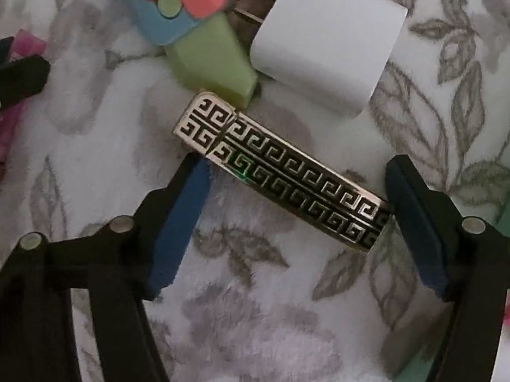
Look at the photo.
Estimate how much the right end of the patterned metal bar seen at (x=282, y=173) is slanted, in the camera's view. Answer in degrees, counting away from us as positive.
3
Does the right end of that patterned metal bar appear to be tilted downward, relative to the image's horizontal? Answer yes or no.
Yes.
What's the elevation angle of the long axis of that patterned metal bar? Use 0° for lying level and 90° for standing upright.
3°.
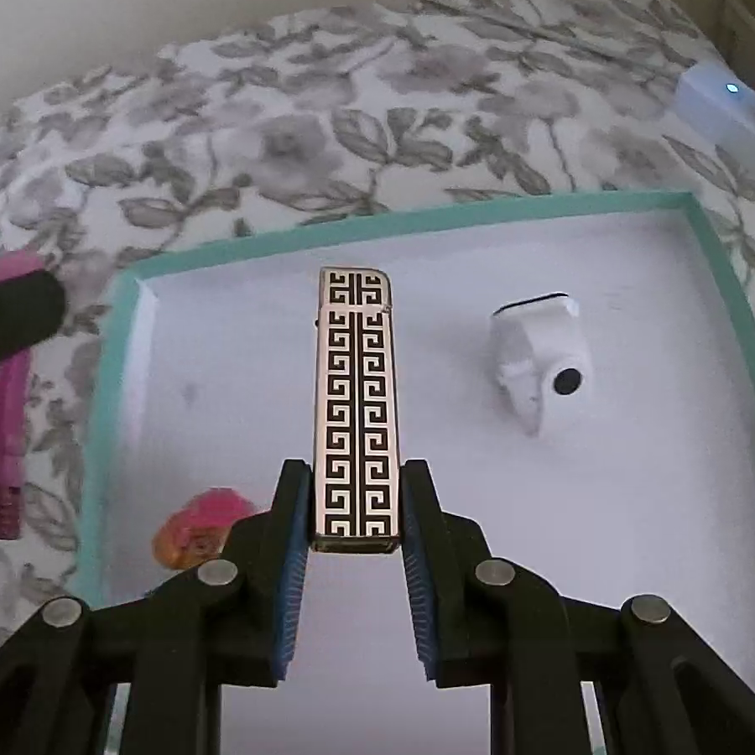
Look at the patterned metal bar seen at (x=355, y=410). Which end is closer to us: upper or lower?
Lower.
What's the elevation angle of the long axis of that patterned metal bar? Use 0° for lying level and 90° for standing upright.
7°.
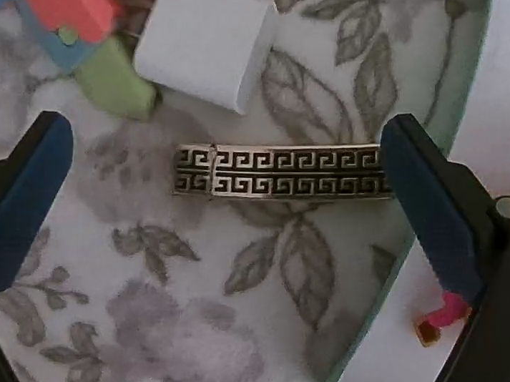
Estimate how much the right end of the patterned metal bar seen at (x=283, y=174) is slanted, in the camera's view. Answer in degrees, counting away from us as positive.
-7
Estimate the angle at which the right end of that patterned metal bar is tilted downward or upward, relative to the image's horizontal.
0°.
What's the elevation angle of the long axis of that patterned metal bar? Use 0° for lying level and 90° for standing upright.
1°.
